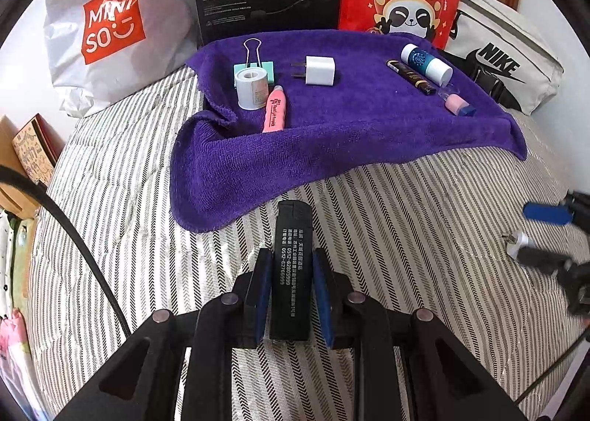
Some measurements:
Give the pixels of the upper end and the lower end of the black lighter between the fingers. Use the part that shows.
295,200 and 288,340

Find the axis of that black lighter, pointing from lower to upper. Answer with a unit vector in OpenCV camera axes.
[0.04, -0.90, 0.44]

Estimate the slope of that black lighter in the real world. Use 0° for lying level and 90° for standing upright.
2 degrees

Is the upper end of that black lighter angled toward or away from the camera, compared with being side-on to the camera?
away from the camera

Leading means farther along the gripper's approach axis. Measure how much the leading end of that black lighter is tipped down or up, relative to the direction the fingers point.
up by 46 degrees

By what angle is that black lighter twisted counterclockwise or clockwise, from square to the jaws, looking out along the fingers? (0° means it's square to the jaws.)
clockwise by 4 degrees

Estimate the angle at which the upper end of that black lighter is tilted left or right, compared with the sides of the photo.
right by 3 degrees

